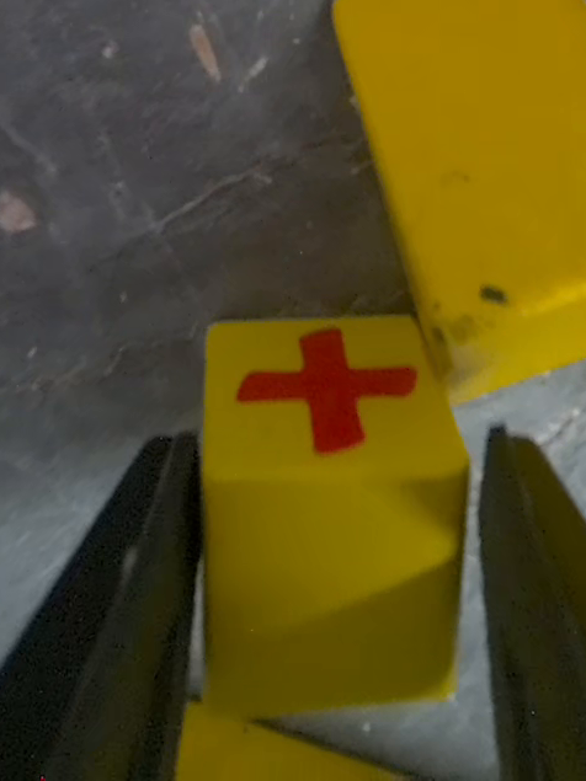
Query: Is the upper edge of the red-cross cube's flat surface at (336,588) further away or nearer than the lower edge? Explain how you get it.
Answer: Normal (right, down, forward): x=0.04, y=0.57, z=-0.82
Result: Nearer.
